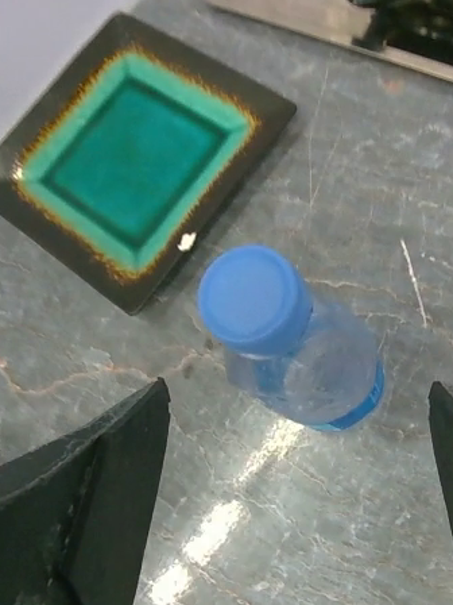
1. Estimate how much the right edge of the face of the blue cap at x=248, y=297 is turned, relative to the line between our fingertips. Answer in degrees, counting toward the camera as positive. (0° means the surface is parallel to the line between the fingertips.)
11
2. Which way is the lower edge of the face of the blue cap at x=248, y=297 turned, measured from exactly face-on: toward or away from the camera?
Toward.
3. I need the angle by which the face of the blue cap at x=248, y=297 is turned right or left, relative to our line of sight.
18 degrees left.
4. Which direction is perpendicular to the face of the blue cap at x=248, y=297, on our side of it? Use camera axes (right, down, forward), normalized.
x=-0.33, y=-0.27, z=-0.90
